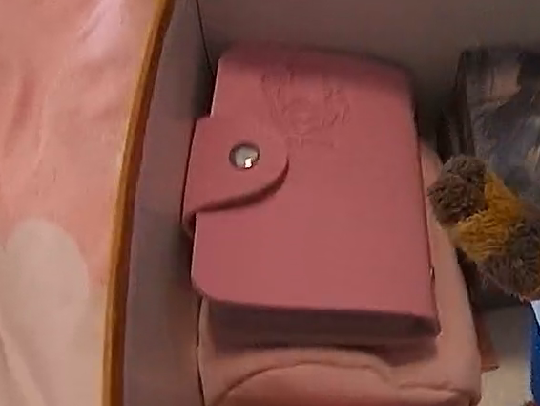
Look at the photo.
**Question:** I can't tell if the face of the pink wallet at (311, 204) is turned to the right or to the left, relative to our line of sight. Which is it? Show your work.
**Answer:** Normal (right, down, forward): (0.10, -0.58, -0.81)
Result: To the right

